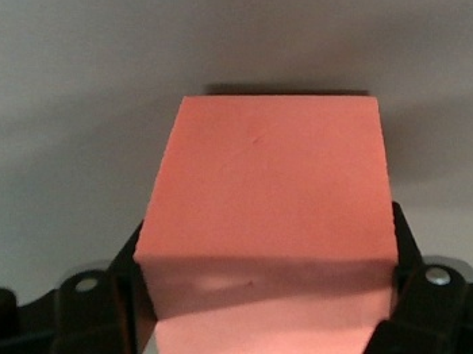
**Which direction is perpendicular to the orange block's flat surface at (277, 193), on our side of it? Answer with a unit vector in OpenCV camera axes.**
[-0.12, -0.64, -0.76]

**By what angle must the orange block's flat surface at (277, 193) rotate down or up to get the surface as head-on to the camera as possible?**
turn it down by 38 degrees

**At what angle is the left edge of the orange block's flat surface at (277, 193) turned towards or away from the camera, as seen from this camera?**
away from the camera by 5 degrees

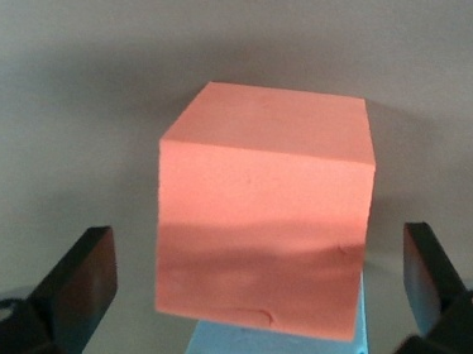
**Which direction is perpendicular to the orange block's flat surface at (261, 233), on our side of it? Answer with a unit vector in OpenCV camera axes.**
[-0.22, 0.42, -0.88]

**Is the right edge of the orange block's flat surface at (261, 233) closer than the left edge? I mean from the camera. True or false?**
true

